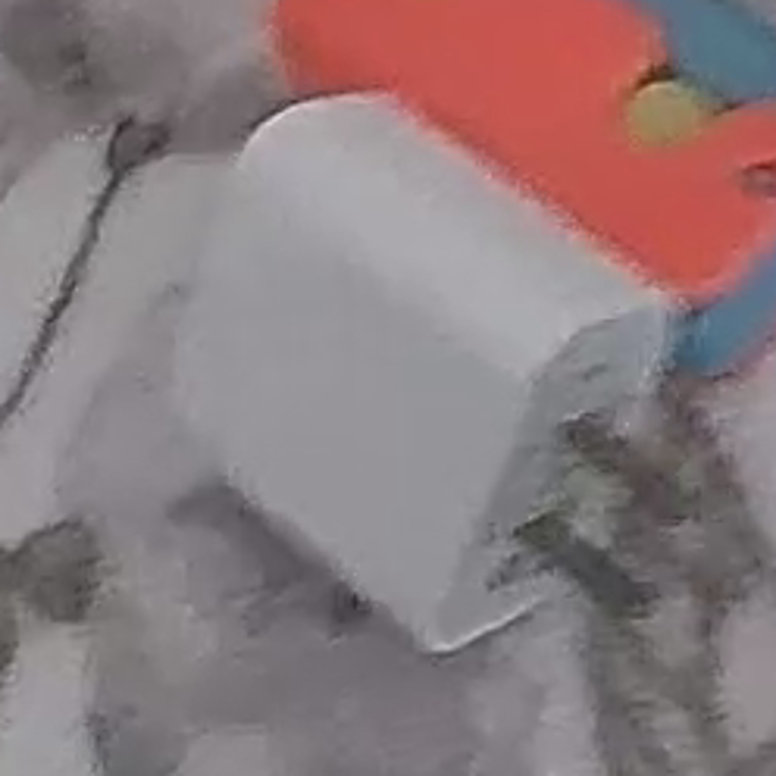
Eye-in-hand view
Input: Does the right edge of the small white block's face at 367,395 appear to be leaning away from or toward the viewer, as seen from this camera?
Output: Toward.
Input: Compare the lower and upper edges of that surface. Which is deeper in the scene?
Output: Lower.
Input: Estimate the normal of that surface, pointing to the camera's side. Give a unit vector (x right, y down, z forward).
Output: [-0.62, 0.22, -0.76]
